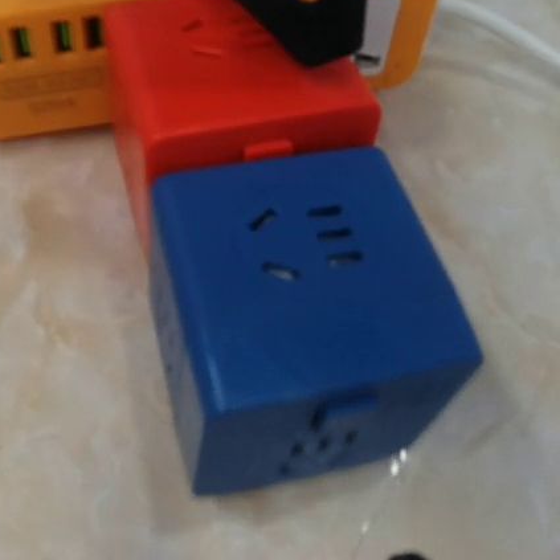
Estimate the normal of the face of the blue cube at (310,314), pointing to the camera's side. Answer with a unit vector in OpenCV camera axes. [0.13, -0.54, -0.83]
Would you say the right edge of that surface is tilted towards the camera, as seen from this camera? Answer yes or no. no
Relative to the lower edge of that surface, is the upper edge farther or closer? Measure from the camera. farther
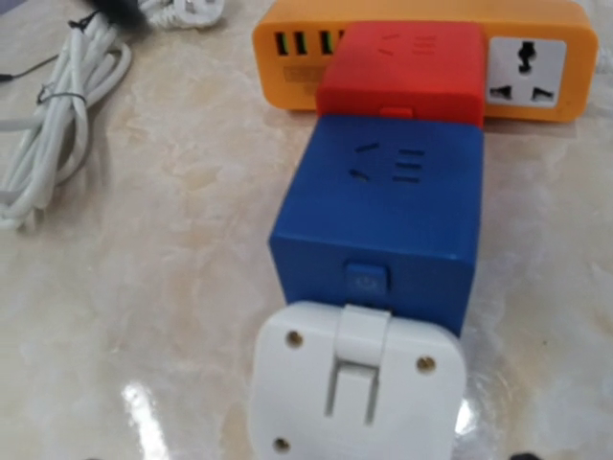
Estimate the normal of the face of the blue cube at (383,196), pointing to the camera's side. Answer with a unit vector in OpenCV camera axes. [-0.13, -0.65, -0.75]
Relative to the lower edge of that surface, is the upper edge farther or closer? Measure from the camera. farther
